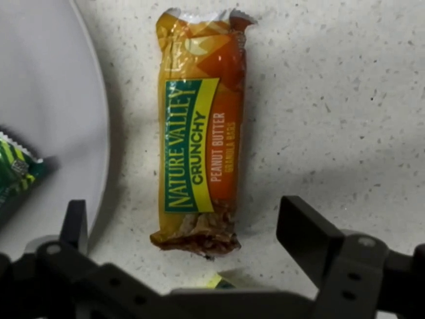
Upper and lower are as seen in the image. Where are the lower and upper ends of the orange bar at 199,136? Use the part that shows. 192,257 and 206,6
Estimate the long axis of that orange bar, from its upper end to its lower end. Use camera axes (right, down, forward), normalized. (-0.05, 0.98, 0.20)
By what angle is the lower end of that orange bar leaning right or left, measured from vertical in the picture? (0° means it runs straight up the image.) 3 deg left
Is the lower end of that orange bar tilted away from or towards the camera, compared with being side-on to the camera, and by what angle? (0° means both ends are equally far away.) 9 deg away from the camera
